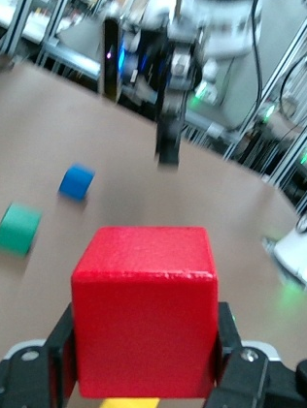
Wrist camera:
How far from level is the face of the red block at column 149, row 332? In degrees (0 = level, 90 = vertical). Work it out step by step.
Normal (right, down, forward): [-0.01, 0.25, -0.97]
Up: [0.44, -0.79, -0.42]
Result: 78°
